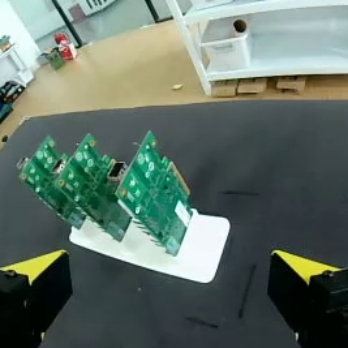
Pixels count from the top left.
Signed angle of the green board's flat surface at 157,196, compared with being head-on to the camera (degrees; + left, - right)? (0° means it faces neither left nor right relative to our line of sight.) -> -57
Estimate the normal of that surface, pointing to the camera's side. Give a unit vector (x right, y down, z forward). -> x=0.87, y=0.07, z=-0.50
